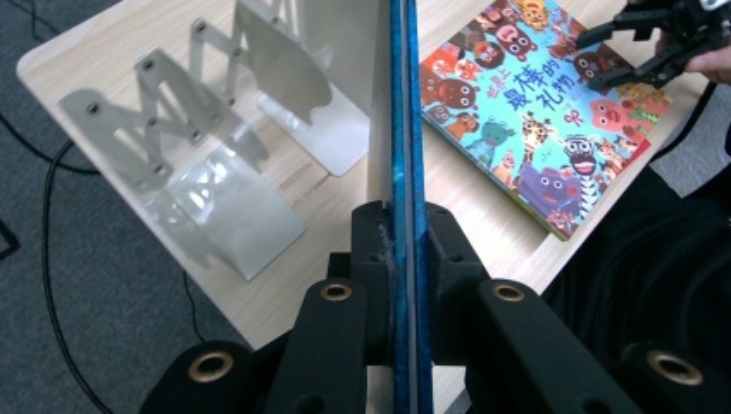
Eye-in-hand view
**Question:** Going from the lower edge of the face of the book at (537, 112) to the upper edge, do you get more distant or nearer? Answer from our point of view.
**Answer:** More distant.

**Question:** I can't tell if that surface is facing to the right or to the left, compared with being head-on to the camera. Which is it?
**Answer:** To the right.

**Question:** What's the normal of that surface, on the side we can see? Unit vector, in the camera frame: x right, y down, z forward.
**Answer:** [0.13, -0.30, -0.95]

